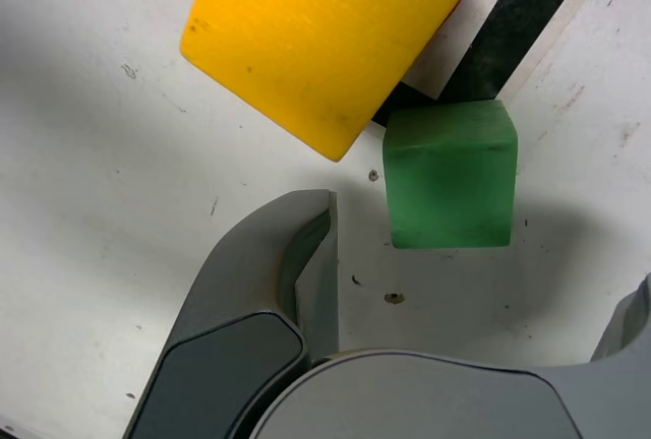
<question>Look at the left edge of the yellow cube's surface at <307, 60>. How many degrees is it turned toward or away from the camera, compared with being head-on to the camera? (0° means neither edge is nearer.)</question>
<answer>Away from the camera by 15°.</answer>
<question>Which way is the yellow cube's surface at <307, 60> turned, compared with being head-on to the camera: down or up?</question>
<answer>Down.</answer>
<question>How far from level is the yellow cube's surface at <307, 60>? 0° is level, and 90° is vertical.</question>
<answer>1°.</answer>
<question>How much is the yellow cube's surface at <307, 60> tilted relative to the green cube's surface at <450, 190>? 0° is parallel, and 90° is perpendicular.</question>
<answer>2°.</answer>
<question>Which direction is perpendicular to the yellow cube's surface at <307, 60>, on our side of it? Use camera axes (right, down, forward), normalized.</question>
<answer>(-0.21, 0.52, -0.83)</answer>
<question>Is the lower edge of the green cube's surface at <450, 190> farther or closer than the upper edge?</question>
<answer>Farther.</answer>
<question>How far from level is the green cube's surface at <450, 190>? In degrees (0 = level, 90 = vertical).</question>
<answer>2°.</answer>
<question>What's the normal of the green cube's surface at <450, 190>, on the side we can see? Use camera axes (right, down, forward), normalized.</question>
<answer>(-0.24, 0.51, -0.82)</answer>
